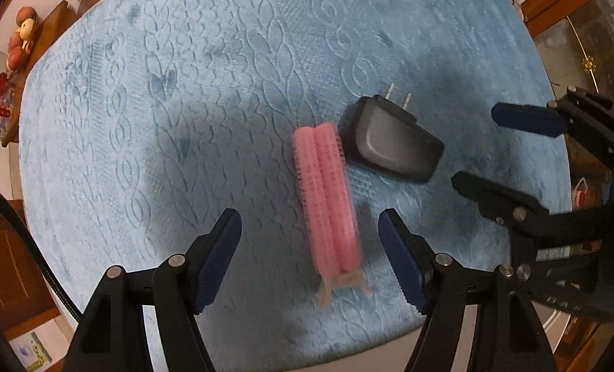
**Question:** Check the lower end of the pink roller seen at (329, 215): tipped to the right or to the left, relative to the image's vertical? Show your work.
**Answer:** Ends: lower (342, 304); upper (315, 125)
Result: Right

